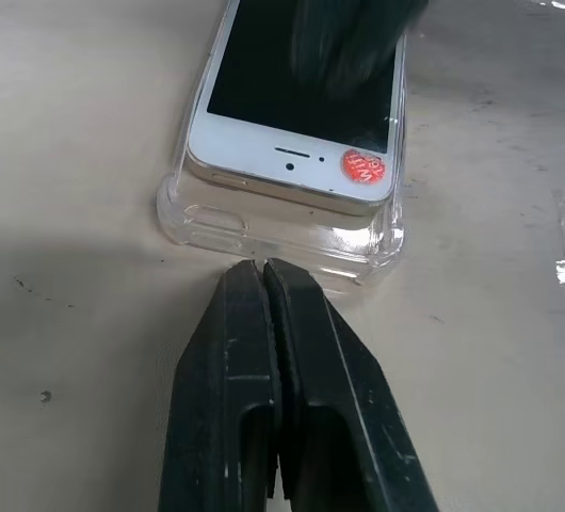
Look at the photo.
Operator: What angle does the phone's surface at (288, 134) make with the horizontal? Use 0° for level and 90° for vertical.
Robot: 4°
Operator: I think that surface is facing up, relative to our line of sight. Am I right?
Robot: yes
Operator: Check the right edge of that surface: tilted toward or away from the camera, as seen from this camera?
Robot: away
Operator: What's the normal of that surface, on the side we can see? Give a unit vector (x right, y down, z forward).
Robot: x=0.21, y=-0.40, z=-0.89
